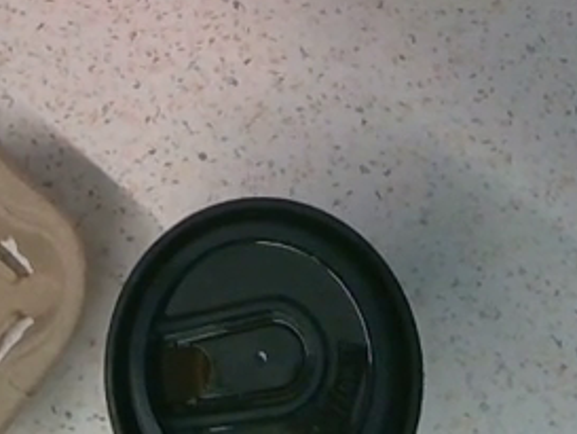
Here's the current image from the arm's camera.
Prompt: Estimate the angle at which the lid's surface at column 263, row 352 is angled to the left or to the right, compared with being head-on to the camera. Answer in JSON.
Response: {"direction": "left", "degrees": 4}

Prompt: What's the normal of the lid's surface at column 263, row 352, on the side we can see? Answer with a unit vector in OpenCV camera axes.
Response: (-0.04, -0.12, -0.99)

